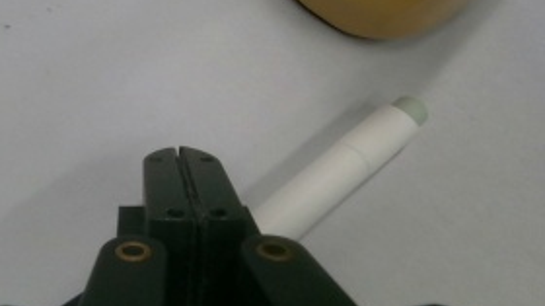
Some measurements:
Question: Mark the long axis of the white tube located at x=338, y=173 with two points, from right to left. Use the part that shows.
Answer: x=420, y=101 and x=265, y=235

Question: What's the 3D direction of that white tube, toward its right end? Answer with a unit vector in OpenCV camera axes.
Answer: (0.67, -0.56, 0.48)

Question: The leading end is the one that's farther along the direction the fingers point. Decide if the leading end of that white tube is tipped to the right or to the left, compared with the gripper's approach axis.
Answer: to the right

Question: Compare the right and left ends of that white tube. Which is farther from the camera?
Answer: the right end

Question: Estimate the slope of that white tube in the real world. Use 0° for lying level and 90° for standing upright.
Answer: 2°

